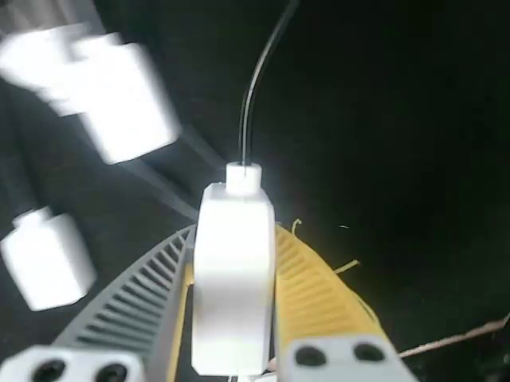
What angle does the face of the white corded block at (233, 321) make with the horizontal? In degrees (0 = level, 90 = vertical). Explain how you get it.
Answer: Normal (right, down, forward): (-0.04, 0.26, -0.97)
Up: (0.02, 0.38, -0.93)
Result: 8 degrees
